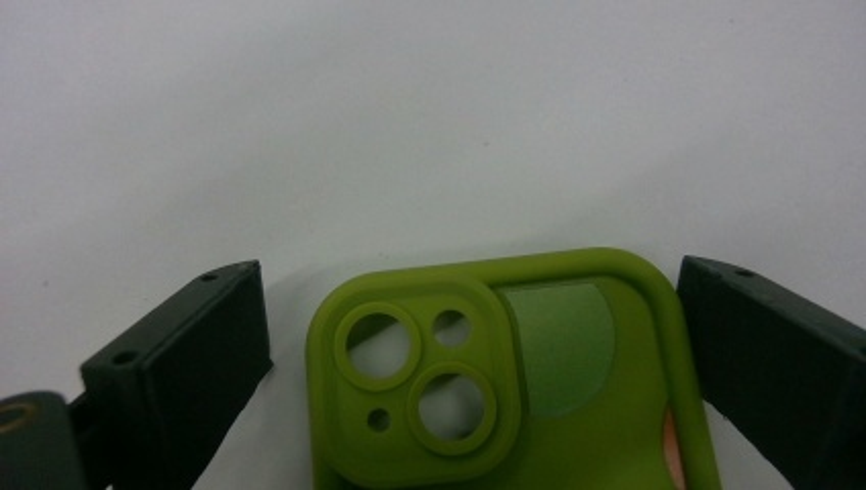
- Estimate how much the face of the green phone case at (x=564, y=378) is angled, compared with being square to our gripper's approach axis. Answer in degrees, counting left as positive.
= -1
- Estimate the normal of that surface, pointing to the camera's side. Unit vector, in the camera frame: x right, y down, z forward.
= [0.01, -0.17, -0.99]
